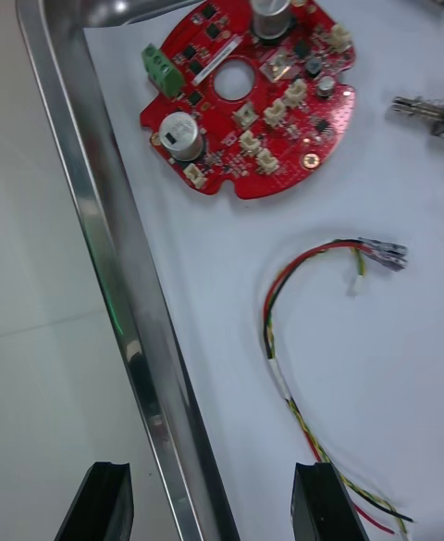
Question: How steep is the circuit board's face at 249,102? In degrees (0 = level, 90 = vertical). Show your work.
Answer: Normal (right, down, forward): x=-0.14, y=-0.02, z=-0.99
Up: x=-0.04, y=0.10, z=-0.99
Result: 9°

